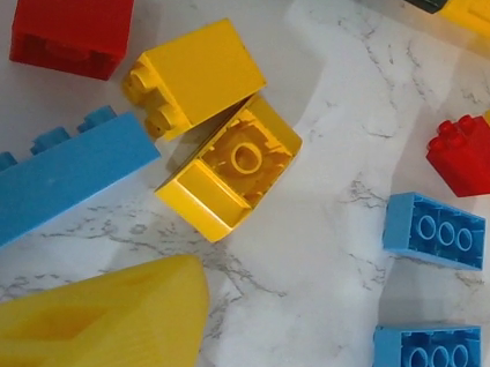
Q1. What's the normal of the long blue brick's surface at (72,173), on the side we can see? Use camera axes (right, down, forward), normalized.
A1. x=0.40, y=-0.11, z=-0.91

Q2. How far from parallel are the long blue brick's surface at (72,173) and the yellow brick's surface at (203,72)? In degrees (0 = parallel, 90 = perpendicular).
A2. 1 deg

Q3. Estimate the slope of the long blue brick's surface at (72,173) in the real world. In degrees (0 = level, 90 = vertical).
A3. 1 deg

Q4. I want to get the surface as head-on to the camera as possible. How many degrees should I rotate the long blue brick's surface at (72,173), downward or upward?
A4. Turn it downward by 8 deg

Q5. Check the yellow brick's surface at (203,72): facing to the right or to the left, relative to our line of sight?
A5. To the right

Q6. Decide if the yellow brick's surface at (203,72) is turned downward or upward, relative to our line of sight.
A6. Upward

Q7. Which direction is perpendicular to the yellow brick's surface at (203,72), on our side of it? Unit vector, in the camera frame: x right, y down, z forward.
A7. x=0.40, y=-0.10, z=-0.91

